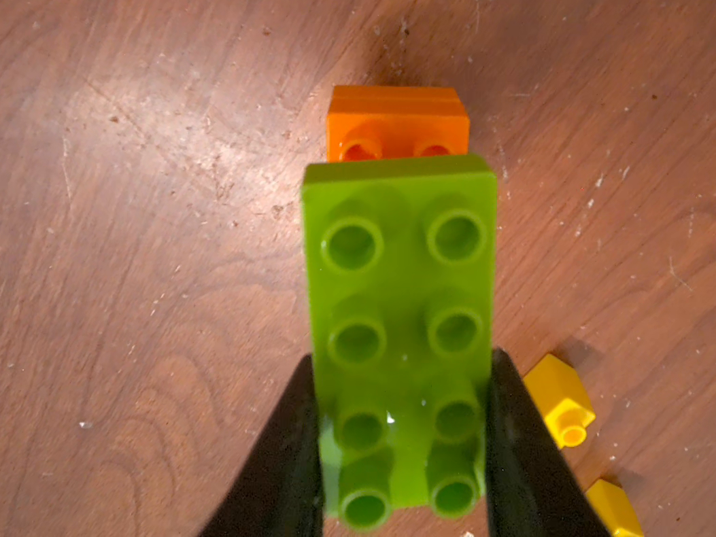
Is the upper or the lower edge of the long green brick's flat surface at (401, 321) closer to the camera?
upper

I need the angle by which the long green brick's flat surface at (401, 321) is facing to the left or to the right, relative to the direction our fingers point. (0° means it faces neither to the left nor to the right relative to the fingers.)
right by 5 deg

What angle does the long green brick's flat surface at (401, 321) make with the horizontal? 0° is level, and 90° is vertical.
9 deg

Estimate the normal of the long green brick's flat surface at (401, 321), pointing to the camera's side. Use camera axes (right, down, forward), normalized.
(-0.02, 0.48, -0.88)

